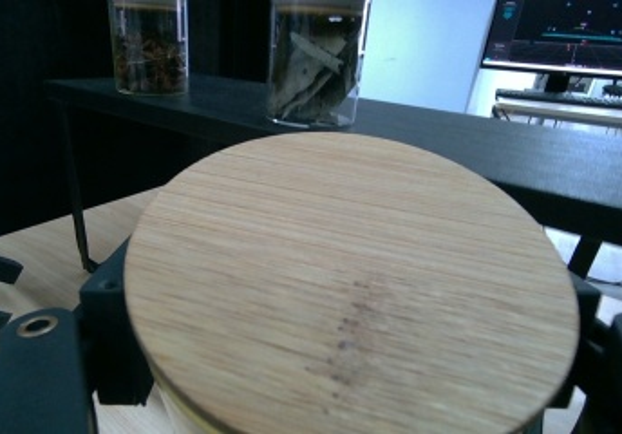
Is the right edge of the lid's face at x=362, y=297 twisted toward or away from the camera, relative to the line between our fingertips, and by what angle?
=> 0°
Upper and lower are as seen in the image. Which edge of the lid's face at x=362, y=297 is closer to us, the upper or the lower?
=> lower
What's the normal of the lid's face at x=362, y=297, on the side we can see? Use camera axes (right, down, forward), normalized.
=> [0.06, -0.78, -0.62]
